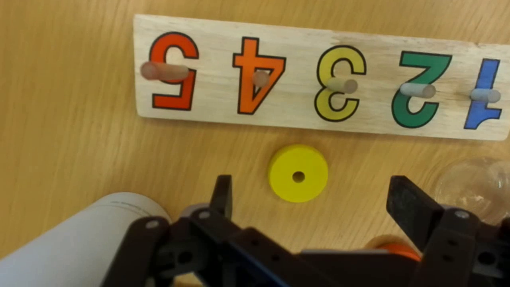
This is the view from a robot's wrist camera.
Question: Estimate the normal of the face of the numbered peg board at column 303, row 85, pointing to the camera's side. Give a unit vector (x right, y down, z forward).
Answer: (0.03, 0.26, -0.97)

